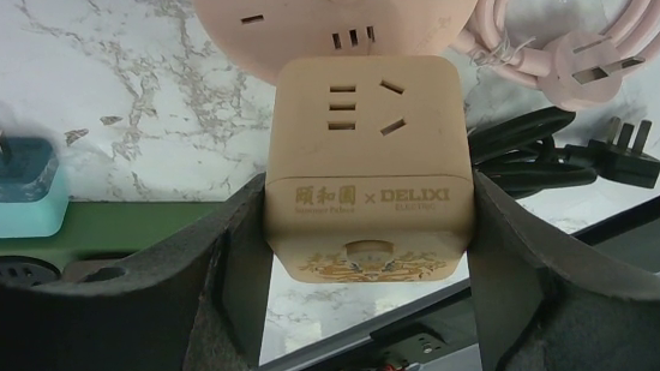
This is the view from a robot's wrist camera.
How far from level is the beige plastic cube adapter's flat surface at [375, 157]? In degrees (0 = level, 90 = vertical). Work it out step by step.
Normal (right, down, forward): x=-0.10, y=-0.39, z=-0.92
Up: x=0.11, y=0.79, z=-0.61
Result: 76 deg
